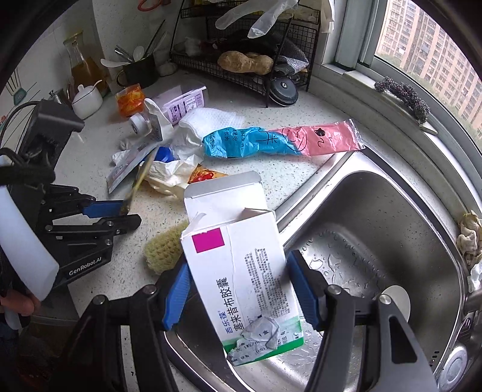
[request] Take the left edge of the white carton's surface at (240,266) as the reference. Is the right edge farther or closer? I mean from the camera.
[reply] farther
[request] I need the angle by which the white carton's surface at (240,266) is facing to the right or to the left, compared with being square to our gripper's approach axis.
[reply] 9 degrees right
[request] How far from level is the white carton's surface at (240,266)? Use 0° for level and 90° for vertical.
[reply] 28 degrees
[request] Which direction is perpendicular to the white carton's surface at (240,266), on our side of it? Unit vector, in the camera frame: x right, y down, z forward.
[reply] [0.14, -0.08, -0.99]
